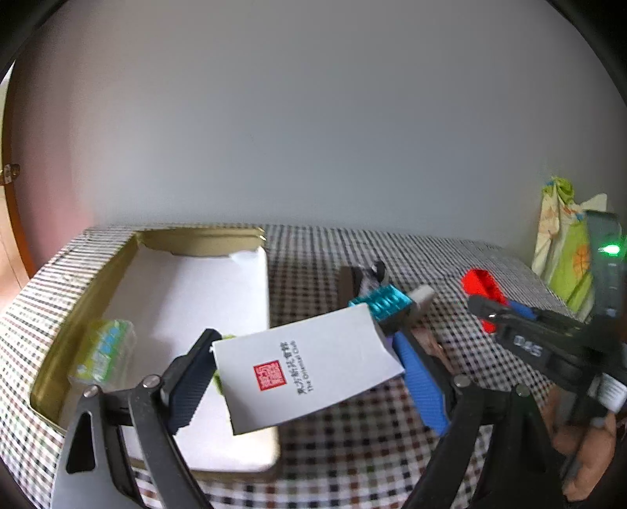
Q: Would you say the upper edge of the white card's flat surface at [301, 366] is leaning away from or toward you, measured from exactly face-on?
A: Away
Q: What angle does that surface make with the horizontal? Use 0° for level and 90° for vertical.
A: 19 degrees
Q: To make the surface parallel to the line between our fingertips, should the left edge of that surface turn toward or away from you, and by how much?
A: Turn it 5 degrees away from me
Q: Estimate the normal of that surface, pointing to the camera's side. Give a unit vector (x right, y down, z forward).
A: (0.11, -0.65, -0.75)
